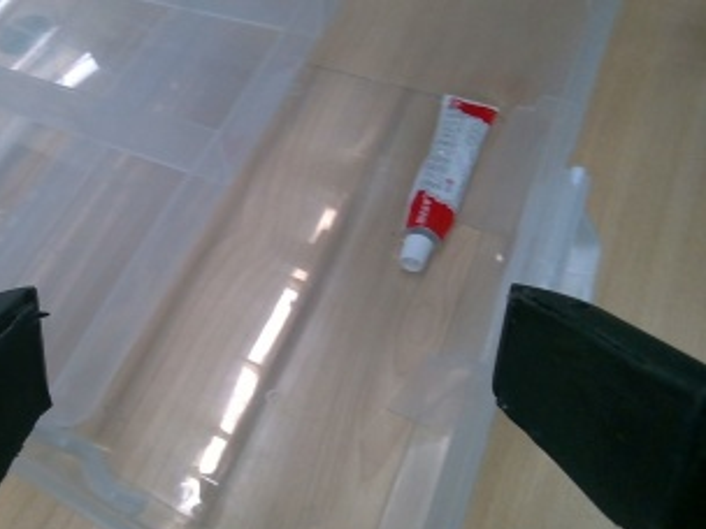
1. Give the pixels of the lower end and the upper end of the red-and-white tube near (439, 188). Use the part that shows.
(410, 270) and (470, 99)
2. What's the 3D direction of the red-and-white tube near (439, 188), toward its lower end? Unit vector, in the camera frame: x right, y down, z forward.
x=-0.31, y=0.80, z=-0.51
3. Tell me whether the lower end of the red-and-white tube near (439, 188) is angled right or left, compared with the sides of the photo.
left
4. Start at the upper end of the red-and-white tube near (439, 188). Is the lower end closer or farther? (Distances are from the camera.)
closer
